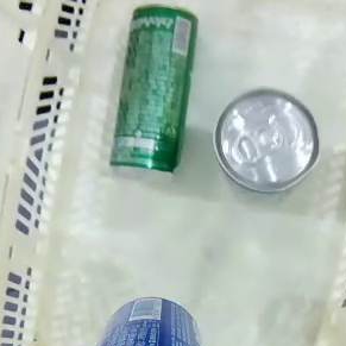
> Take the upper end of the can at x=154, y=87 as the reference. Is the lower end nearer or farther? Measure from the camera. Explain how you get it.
Ends: lower x=143, y=169; upper x=166, y=6
Axis, upper to lower (right, down, forward): [-0.14, 0.99, -0.08]
Result: nearer
